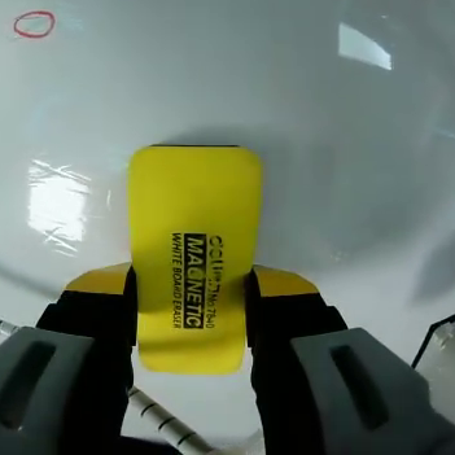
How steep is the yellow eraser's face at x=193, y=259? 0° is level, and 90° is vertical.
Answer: 2°
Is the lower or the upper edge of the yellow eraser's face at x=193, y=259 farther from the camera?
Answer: the lower edge
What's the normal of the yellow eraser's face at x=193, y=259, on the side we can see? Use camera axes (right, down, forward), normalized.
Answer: [0.11, 0.28, -0.95]
